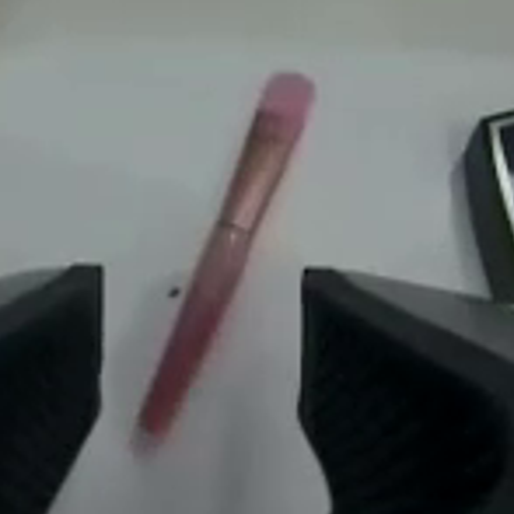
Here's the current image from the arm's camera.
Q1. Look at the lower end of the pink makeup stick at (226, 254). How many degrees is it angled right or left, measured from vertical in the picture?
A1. Left by 22°

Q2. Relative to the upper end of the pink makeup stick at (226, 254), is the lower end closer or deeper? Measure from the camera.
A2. Closer

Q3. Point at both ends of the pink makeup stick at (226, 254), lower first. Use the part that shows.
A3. (142, 447) and (296, 72)

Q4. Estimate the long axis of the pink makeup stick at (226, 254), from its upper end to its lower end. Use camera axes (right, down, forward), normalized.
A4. x=-0.33, y=0.88, z=-0.33

